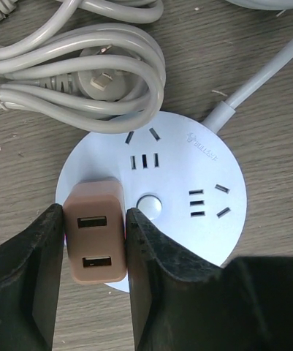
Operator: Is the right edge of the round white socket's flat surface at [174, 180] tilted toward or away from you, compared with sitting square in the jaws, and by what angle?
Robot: toward me by 5 degrees
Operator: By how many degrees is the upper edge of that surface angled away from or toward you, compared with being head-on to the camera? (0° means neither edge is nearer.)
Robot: toward me by 10 degrees
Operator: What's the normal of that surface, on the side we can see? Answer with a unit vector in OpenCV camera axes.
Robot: [0.07, 0.16, -0.99]
